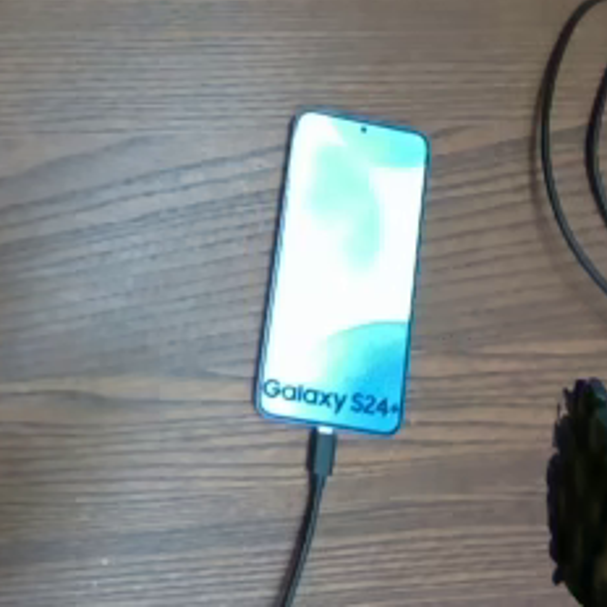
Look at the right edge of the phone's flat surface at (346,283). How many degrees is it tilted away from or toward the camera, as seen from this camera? away by 19 degrees
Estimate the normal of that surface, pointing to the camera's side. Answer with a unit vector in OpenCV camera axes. x=0.29, y=-0.03, z=-0.96
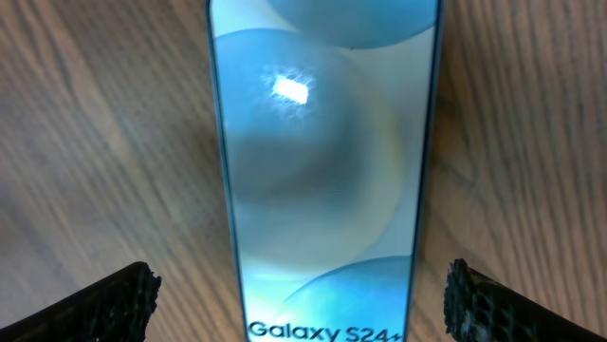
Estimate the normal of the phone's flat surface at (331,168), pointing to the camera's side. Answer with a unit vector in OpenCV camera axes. x=-0.10, y=0.33, z=-0.94
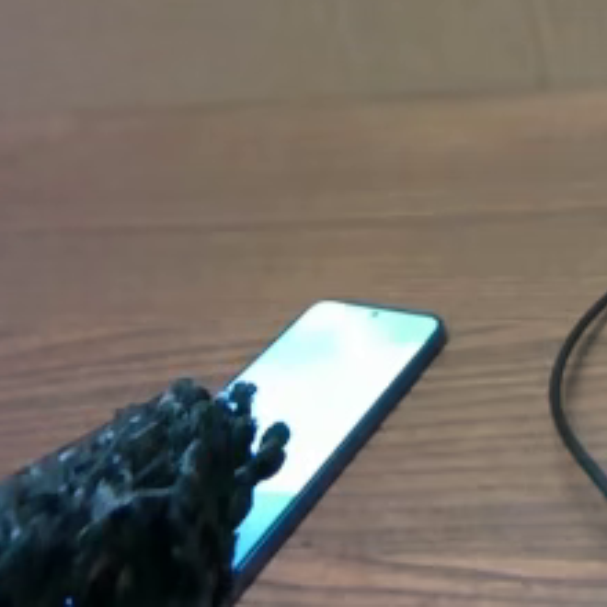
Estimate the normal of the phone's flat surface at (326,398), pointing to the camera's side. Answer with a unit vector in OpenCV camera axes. x=-0.31, y=-0.79, z=-0.53
